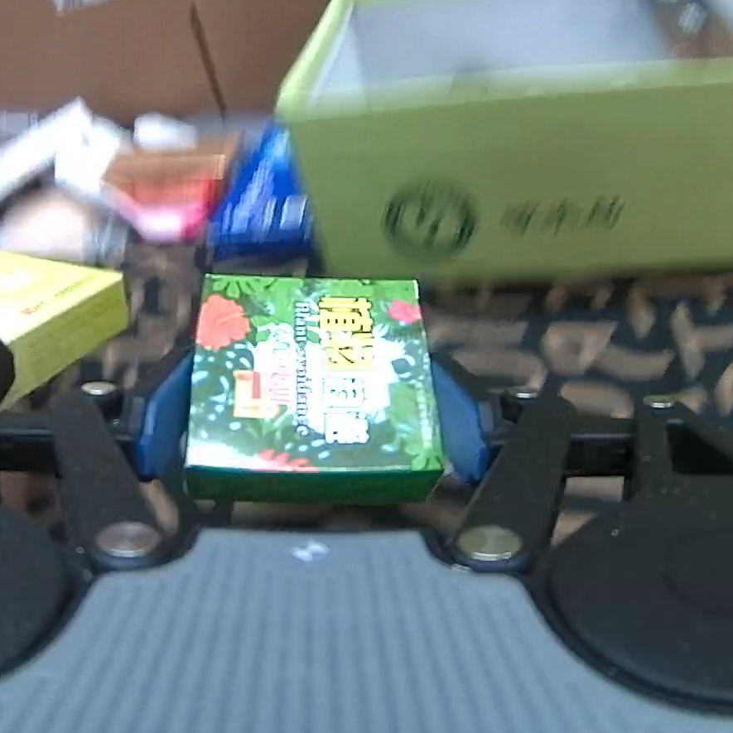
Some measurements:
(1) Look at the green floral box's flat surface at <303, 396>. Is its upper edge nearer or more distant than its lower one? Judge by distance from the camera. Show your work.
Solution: Normal (right, down, forward): (0.11, -0.55, -0.83)
Result: more distant
